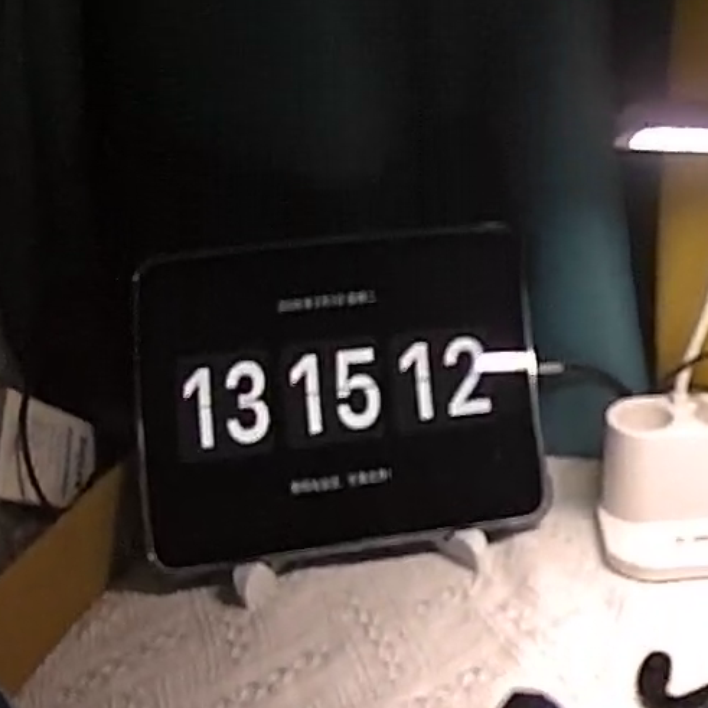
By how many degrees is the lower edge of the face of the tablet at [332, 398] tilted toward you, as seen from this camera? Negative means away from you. 8
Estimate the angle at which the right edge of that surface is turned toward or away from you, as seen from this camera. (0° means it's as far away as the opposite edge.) 3° toward
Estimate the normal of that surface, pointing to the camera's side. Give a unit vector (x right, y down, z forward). [-0.02, -0.18, -0.98]
